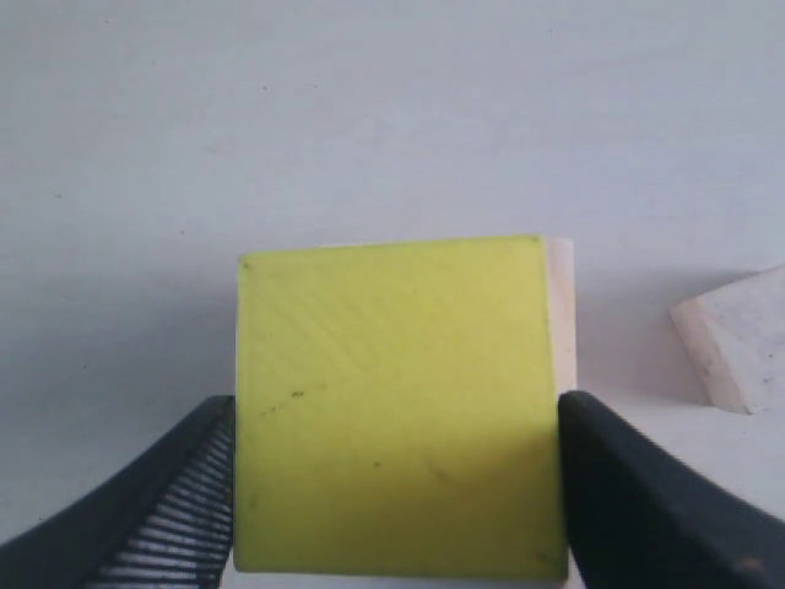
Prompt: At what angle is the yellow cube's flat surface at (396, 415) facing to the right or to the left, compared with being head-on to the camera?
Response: 6° left

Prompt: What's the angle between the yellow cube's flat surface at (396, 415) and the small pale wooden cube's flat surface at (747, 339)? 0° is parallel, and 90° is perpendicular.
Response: 7°

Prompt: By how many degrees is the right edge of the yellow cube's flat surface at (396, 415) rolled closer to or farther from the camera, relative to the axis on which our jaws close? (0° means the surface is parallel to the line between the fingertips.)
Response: 8° closer

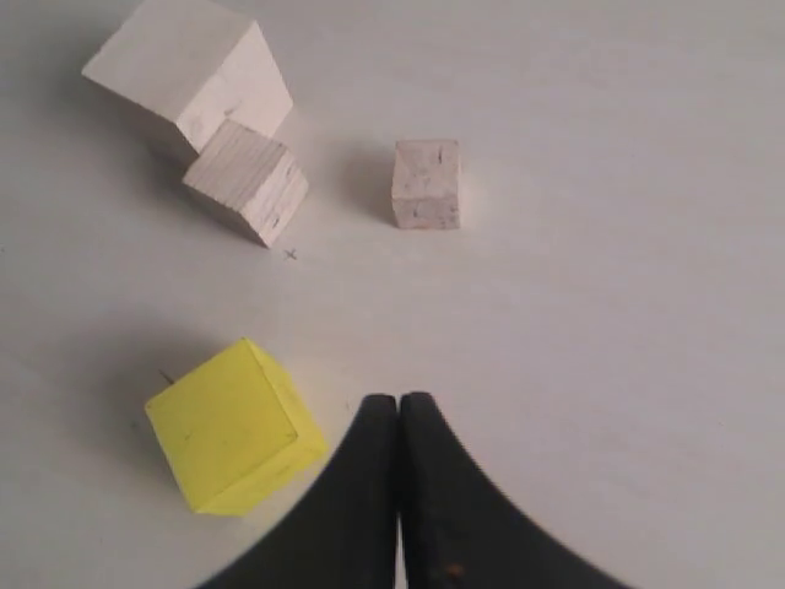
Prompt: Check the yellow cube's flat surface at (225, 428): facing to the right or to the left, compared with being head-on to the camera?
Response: left

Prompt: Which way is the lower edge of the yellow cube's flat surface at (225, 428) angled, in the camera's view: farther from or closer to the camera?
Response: closer

